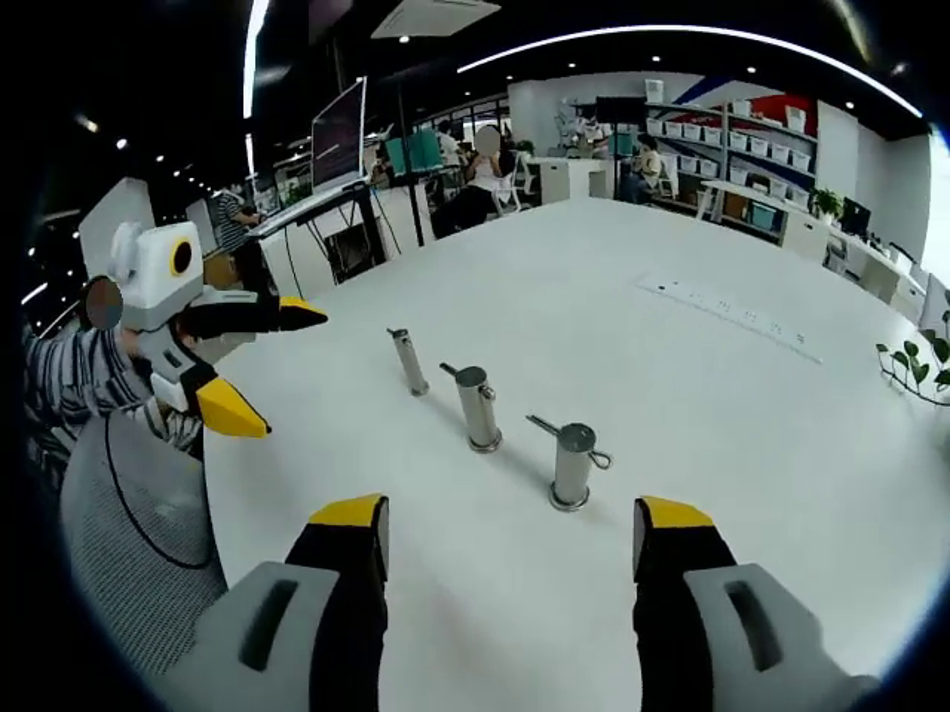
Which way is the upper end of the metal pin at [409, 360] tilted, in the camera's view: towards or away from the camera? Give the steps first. Ends: upper [397, 326]; lower [422, 395]
Axis, lower to upper (right, down, forward): (-0.16, -0.79, -0.60)
Result: towards the camera
